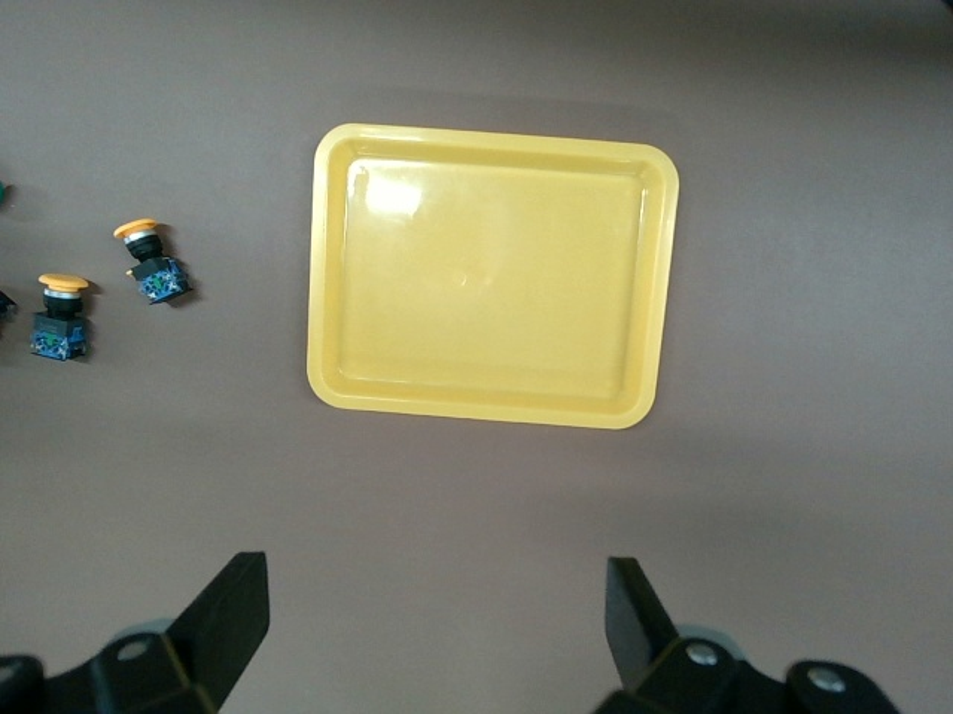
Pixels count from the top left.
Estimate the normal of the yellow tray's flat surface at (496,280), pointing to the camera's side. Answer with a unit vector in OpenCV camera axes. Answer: x=-0.03, y=0.13, z=-0.99
